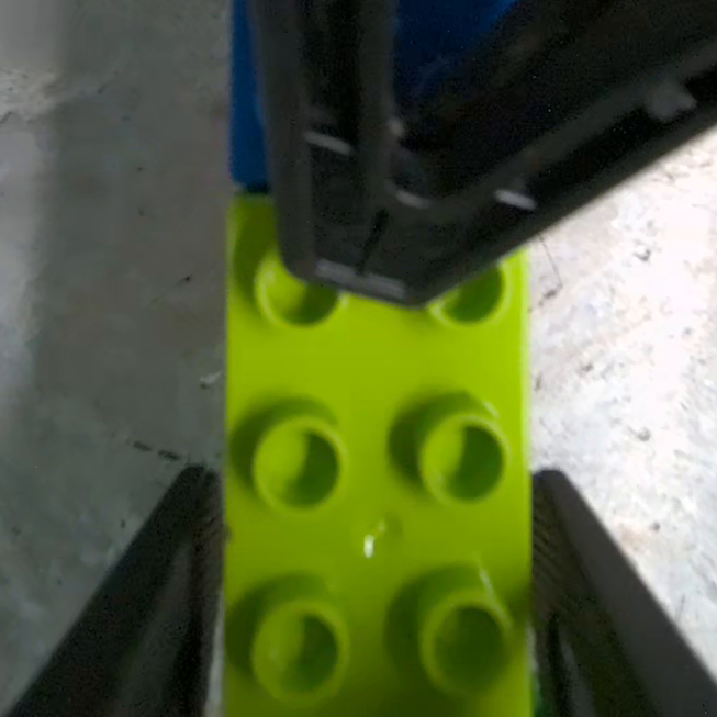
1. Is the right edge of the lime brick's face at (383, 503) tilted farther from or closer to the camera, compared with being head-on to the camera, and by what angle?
farther from the camera by 4°
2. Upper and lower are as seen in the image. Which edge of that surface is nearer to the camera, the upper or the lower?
the upper edge
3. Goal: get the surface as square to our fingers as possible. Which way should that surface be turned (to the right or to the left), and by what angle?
turn it to the left by 4°
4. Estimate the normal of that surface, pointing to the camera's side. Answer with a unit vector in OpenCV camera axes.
[0.04, 0.18, -0.98]
